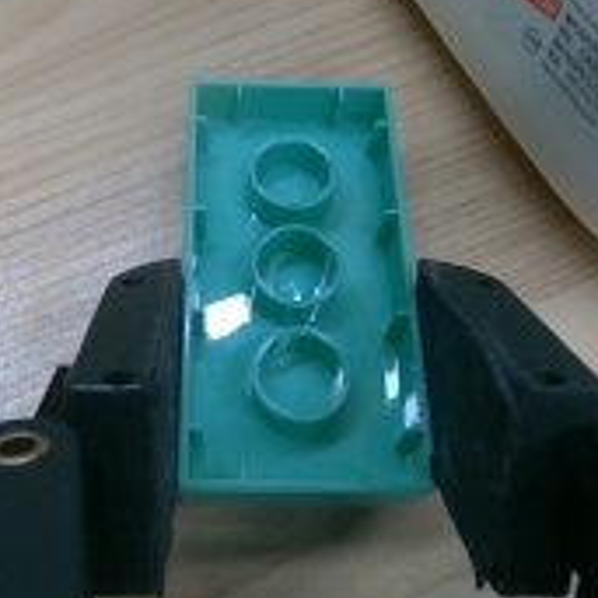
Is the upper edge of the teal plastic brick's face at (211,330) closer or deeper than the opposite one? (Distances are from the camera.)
deeper
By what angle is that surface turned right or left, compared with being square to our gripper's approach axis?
3 degrees right
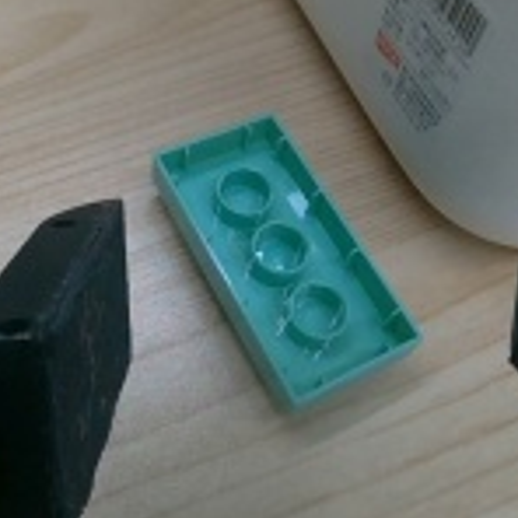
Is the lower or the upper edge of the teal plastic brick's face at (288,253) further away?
the upper edge
